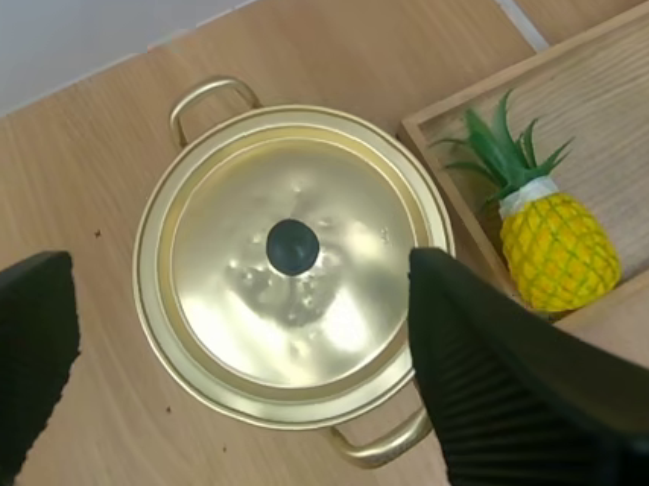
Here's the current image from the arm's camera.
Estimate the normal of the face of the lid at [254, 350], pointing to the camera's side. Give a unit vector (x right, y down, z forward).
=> x=-0.03, y=-0.19, z=-0.98
